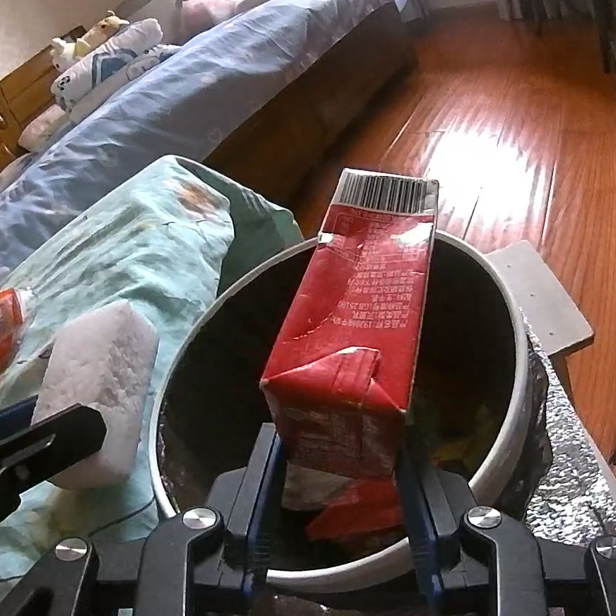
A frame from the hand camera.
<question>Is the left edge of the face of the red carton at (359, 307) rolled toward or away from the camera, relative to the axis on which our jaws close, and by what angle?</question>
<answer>2° away</answer>
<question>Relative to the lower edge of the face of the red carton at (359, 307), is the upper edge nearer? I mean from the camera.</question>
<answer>No</answer>
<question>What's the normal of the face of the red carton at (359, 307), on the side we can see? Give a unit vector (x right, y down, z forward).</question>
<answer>x=-0.08, y=-0.65, z=-0.75</answer>
